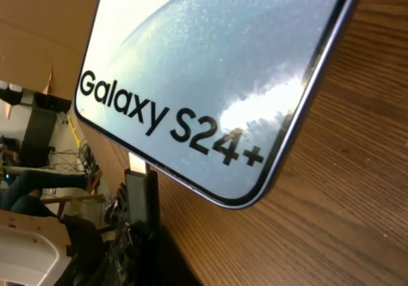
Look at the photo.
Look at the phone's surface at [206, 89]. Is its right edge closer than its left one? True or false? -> true
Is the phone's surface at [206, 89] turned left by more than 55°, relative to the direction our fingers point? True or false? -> false
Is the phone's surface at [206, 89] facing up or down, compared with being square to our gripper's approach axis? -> up
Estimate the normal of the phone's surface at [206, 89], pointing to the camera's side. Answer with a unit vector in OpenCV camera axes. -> [-0.42, -0.06, -0.91]
